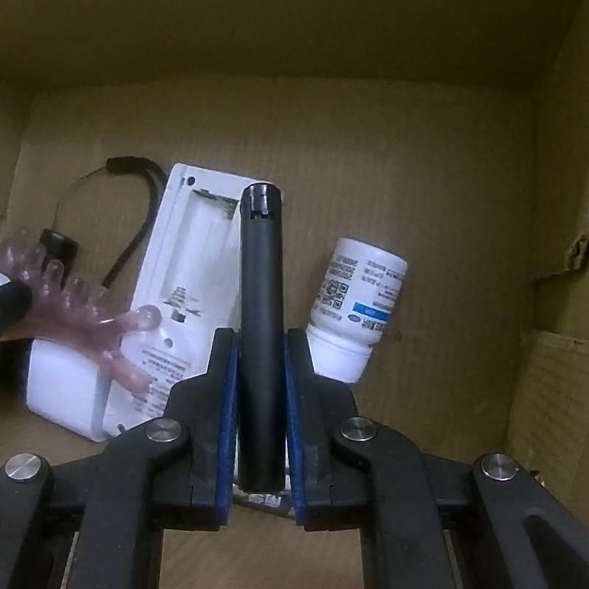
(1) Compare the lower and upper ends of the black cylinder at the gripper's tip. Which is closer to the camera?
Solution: The lower end.
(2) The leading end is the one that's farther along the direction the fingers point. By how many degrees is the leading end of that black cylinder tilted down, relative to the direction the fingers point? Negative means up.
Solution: -53
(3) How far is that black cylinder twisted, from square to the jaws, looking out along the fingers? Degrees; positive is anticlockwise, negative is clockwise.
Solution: 0
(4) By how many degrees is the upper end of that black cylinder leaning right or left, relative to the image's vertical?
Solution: 0 degrees.
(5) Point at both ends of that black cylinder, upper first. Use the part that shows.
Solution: [262, 181] and [263, 502]
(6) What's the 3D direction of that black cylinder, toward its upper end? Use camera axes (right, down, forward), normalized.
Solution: [-0.03, -0.97, 0.24]
